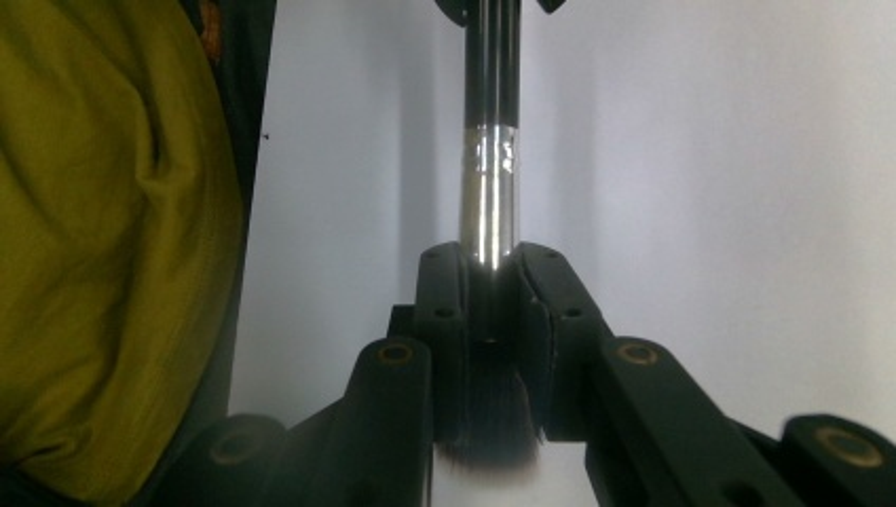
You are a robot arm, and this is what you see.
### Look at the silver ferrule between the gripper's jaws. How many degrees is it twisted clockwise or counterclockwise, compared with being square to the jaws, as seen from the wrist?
clockwise by 1 degree

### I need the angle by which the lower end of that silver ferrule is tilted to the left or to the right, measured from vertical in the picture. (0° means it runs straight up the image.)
to the left by 2 degrees

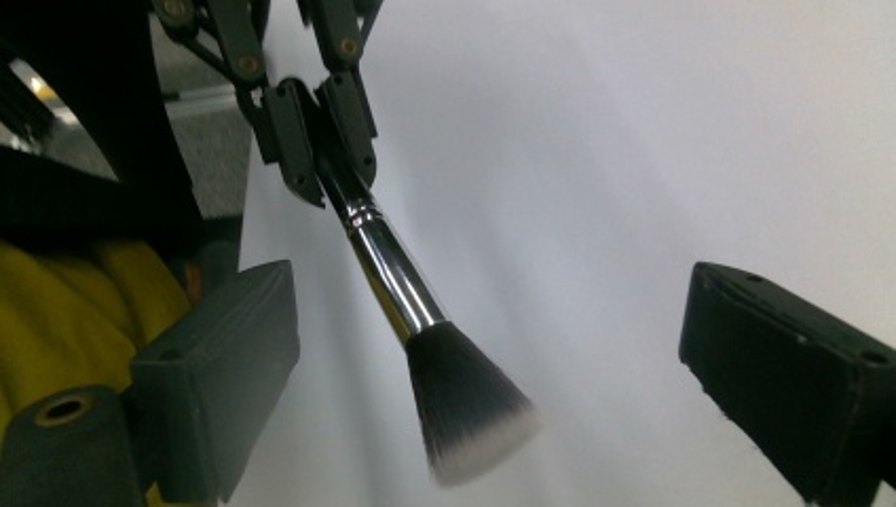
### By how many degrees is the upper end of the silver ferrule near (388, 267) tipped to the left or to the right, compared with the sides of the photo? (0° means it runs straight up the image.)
to the left by 28 degrees

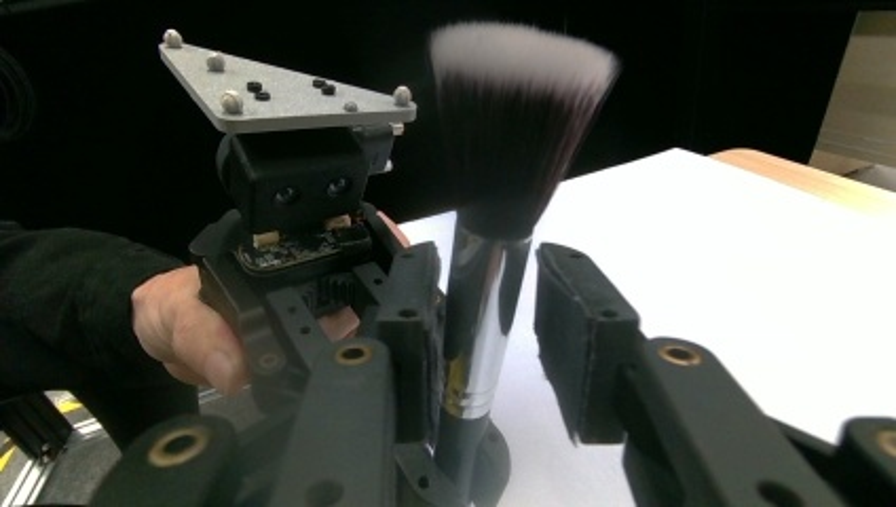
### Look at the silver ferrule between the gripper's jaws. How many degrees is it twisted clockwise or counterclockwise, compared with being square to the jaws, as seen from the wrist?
clockwise by 6 degrees

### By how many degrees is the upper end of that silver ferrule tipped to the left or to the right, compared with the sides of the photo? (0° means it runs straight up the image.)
to the right by 10 degrees

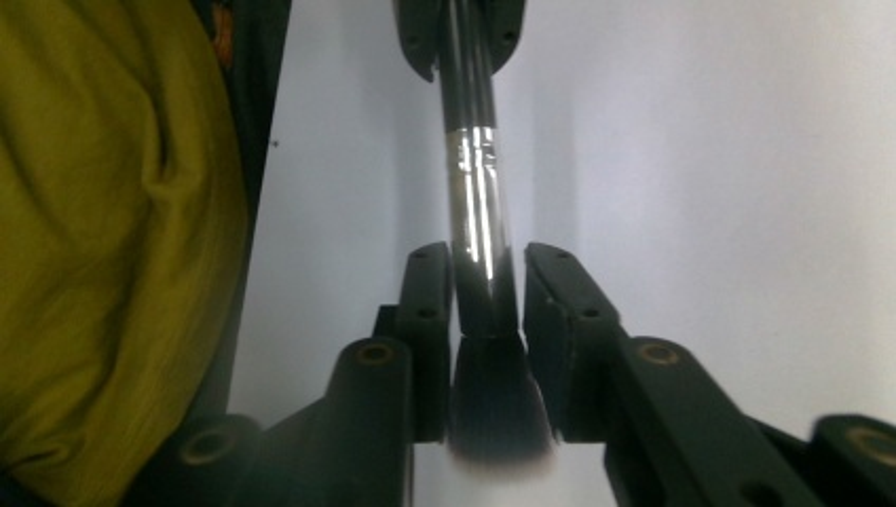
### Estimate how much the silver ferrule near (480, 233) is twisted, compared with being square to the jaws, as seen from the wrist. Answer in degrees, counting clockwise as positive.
-8

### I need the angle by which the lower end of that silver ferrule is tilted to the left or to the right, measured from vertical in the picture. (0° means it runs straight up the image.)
to the right by 8 degrees

